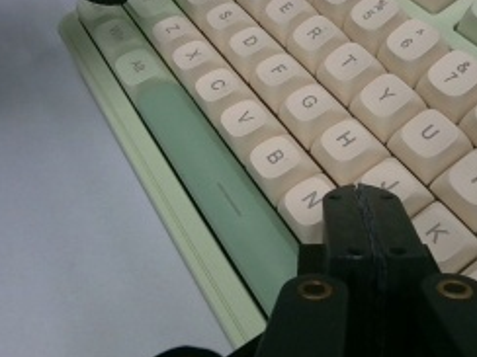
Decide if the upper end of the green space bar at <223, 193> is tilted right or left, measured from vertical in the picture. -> left
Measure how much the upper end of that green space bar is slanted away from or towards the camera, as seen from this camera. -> away from the camera by 38°
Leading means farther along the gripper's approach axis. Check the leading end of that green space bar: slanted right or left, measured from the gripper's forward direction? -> left
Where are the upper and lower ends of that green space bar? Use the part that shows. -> <150, 85> and <292, 294>
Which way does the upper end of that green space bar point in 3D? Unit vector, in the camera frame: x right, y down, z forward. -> x=-0.47, y=-0.66, z=0.58
